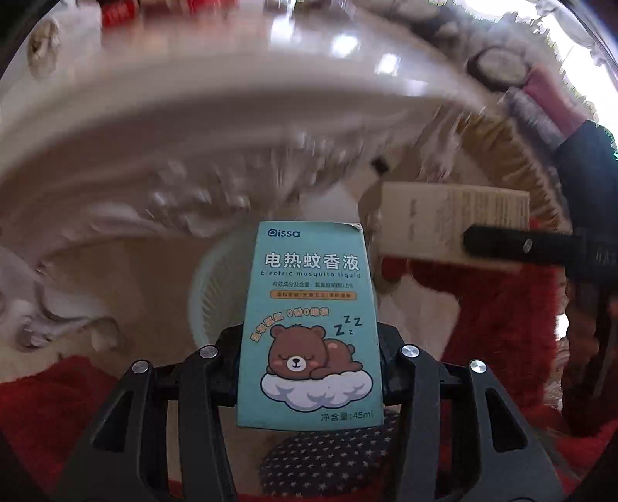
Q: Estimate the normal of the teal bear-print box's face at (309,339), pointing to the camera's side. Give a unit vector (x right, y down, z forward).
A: x=0.04, y=-0.63, z=-0.78
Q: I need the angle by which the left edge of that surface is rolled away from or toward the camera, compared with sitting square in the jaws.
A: toward by 1 degree
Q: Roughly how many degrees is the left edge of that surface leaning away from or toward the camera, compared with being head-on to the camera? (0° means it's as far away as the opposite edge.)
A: toward by 2 degrees
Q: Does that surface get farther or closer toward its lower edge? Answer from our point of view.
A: closer
